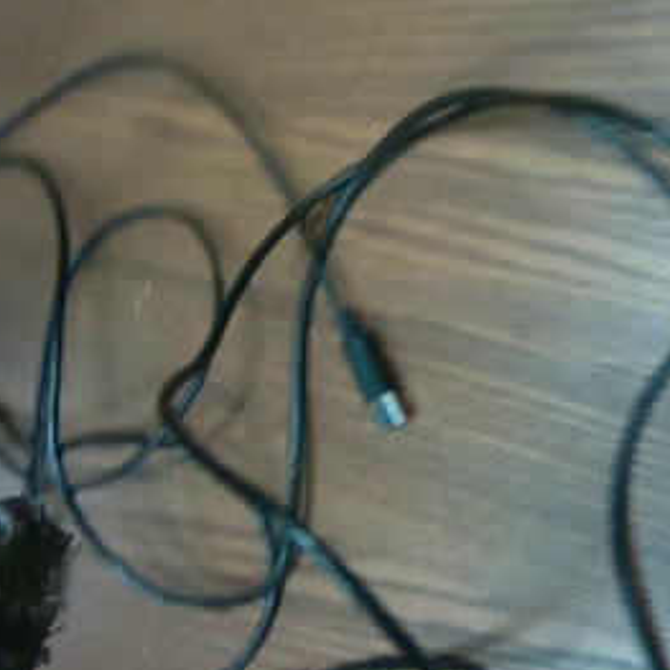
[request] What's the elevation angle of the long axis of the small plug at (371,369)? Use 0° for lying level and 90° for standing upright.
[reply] 0°
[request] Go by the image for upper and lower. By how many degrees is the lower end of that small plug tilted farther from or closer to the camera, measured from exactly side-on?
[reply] 9° closer to the camera
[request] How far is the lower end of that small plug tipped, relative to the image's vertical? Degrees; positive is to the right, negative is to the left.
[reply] 24
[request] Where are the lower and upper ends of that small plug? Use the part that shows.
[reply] (397,428) and (345,311)
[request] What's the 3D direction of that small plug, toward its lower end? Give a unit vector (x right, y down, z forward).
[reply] (0.39, 0.89, -0.21)
